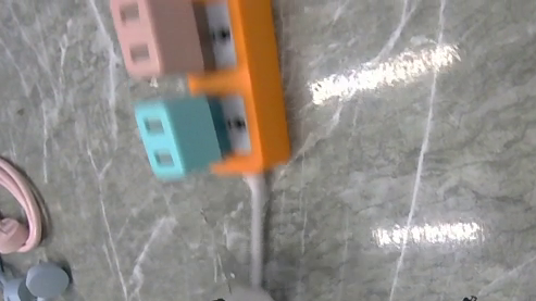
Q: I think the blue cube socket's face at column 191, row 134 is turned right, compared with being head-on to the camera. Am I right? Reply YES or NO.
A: YES
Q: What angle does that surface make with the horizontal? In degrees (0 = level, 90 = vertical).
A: 86°.
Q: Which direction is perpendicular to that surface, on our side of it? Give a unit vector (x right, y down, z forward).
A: (0.77, -0.01, -0.64)
